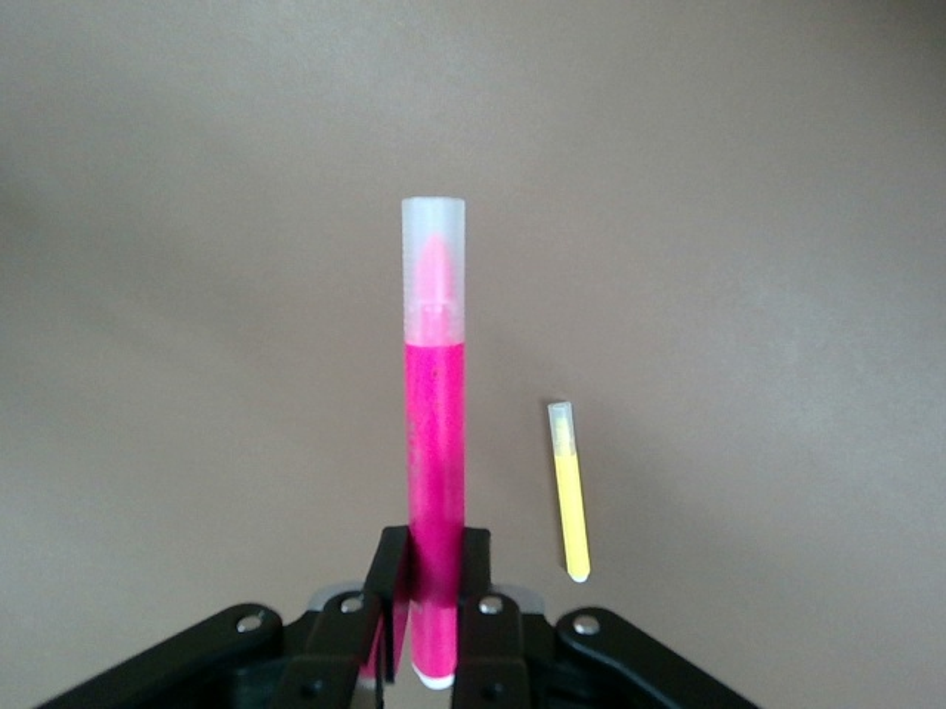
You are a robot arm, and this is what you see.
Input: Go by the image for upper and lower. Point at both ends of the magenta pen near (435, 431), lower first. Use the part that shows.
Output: (436, 687) and (435, 198)
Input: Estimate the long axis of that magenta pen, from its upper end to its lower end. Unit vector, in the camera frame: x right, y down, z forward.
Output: [-0.01, 0.99, 0.17]
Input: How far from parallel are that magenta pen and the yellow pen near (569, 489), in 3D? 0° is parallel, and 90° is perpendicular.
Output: 10°
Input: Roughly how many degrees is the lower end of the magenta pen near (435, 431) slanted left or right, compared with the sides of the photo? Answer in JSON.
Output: {"direction": "none", "degrees": 0}
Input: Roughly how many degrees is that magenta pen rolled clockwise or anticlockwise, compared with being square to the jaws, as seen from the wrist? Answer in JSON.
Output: {"direction": "clockwise", "degrees": 1}
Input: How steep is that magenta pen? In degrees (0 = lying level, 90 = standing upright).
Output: 2°
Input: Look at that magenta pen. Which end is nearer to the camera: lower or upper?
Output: Upper
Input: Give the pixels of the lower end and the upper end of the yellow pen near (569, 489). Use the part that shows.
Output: (580, 581) and (558, 402)
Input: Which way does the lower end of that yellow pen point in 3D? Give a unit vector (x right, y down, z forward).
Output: [0.15, 0.97, 0.21]
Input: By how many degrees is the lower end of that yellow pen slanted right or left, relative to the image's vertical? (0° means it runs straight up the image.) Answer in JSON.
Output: {"direction": "right", "degrees": 7}
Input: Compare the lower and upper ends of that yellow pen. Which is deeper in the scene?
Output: Lower
